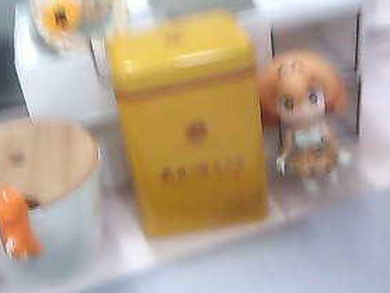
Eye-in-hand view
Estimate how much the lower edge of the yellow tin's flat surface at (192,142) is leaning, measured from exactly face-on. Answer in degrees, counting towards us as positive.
-31
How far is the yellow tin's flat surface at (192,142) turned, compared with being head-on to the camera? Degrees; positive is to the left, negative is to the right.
-13
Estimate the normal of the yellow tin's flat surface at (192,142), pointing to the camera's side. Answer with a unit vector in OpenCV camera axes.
(0.20, 0.51, -0.84)
